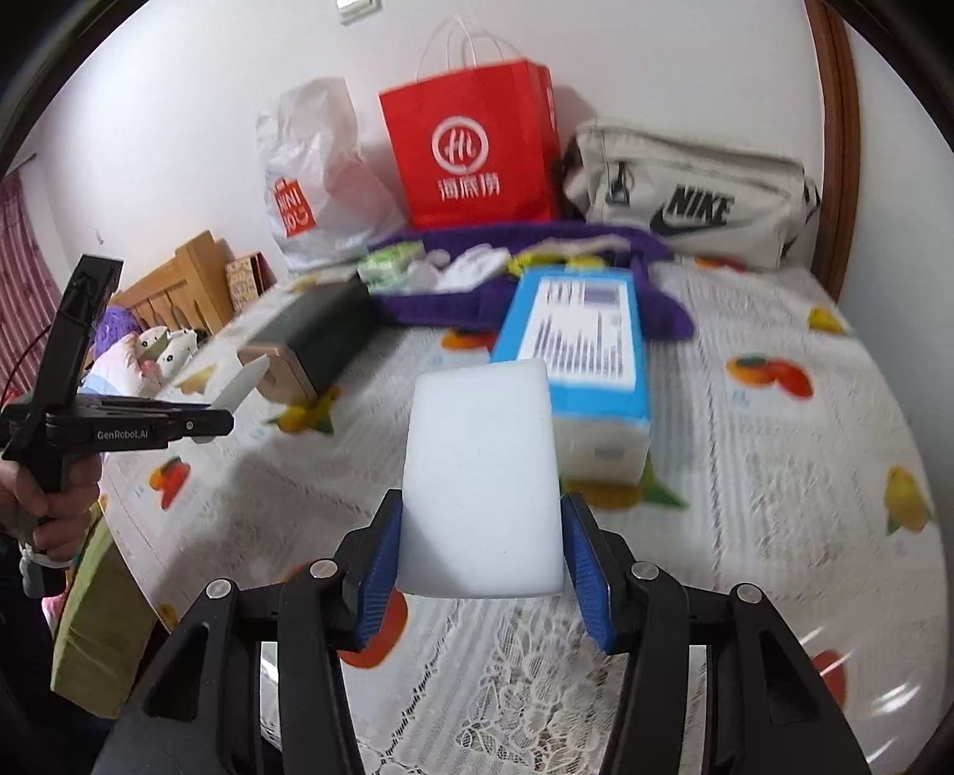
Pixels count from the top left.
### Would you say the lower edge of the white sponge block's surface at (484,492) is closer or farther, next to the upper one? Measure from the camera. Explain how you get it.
Normal (right, down, forward): [-0.17, -0.55, -0.82]
Result: Closer.

